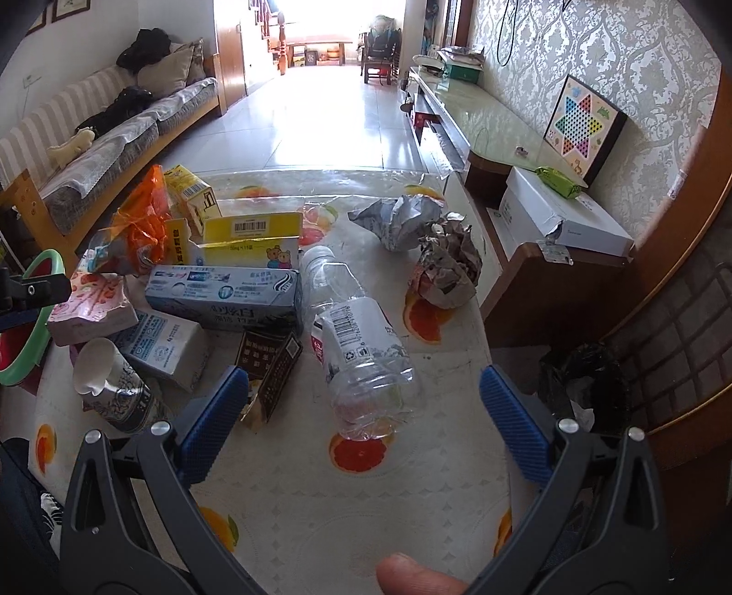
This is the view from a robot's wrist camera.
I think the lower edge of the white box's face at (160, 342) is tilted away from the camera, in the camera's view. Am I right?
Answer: Nope
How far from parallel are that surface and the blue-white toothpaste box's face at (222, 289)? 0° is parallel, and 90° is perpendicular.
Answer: 6°
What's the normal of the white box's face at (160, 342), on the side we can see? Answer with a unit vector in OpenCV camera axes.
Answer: x=0.04, y=-0.64, z=-0.77
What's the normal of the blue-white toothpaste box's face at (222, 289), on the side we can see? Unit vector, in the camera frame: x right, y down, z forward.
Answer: x=0.09, y=-0.56, z=-0.82
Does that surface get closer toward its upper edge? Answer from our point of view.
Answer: Nope
